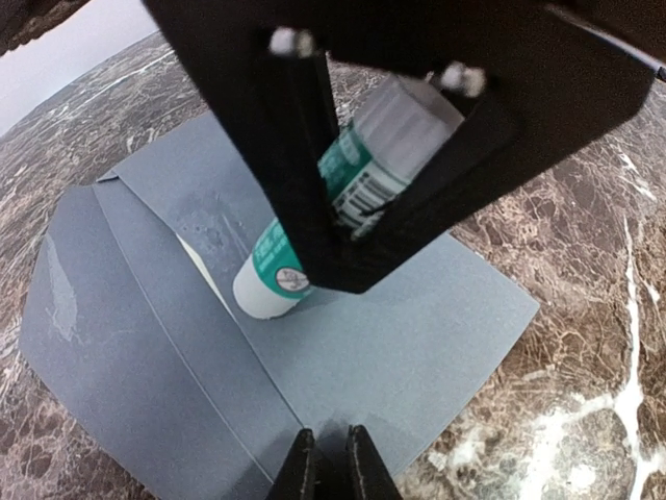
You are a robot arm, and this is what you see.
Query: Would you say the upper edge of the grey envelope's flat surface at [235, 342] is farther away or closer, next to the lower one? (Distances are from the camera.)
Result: Farther away
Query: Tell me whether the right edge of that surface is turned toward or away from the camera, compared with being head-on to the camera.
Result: Toward the camera
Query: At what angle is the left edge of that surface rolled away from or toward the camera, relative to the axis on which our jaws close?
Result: Away from the camera by 4°
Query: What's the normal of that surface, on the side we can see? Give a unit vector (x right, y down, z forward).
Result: x=-0.08, y=-0.61, z=-0.79
